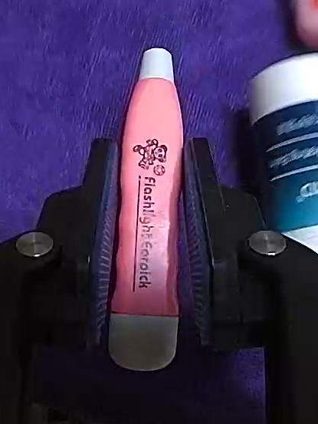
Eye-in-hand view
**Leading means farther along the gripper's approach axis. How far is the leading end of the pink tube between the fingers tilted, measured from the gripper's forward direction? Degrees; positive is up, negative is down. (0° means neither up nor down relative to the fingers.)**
41

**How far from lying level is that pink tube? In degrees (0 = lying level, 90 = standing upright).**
2 degrees.

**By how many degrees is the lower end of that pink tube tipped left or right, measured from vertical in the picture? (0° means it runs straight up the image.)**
3 degrees left.

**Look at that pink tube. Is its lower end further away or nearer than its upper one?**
Nearer.

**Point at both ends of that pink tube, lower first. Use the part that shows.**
(140, 370) and (157, 48)

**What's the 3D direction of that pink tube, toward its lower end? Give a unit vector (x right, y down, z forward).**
[-0.04, 0.98, -0.22]

